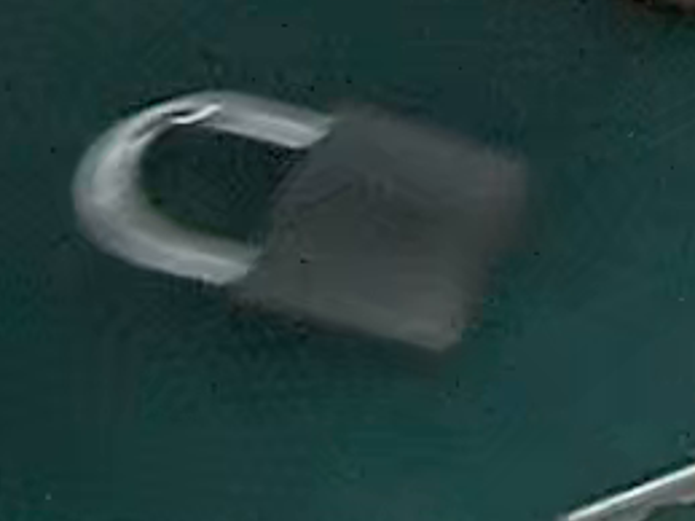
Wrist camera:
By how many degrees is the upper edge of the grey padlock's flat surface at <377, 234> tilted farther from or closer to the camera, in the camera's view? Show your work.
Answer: Normal (right, down, forward): (0.09, -0.38, -0.92)
Result: 23° farther from the camera
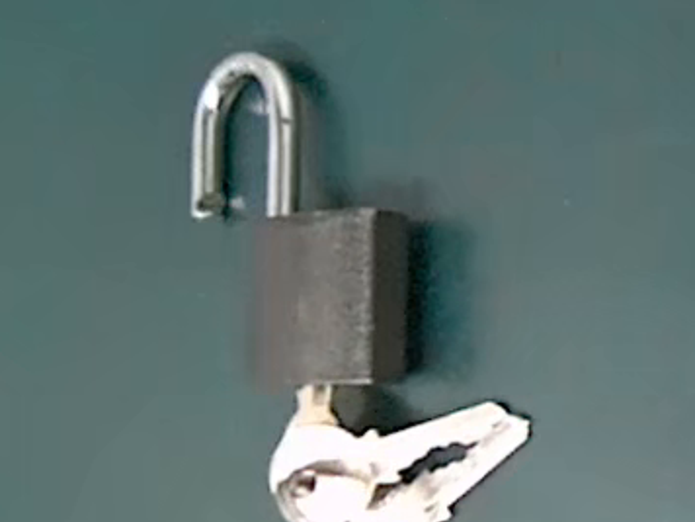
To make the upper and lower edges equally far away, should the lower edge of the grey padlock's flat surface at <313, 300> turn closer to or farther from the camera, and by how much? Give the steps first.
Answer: Normal (right, down, forward): (-0.77, -0.07, -0.64)
Result: turn it 4° farther from the camera
